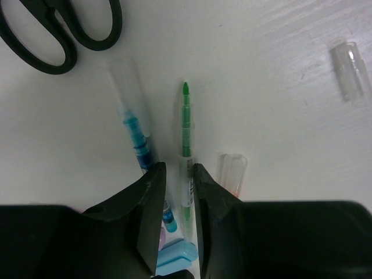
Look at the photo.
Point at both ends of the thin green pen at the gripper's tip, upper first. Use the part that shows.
(185, 82) and (187, 240)
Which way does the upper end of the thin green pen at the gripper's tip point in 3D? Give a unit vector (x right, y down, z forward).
(-0.01, -0.81, -0.59)
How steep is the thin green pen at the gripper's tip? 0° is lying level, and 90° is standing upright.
0 degrees
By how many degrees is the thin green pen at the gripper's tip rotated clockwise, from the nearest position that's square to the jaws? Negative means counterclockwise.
0
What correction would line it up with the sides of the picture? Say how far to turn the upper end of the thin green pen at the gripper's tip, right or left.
turn it 1 degree right
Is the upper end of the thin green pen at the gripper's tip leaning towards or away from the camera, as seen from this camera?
towards
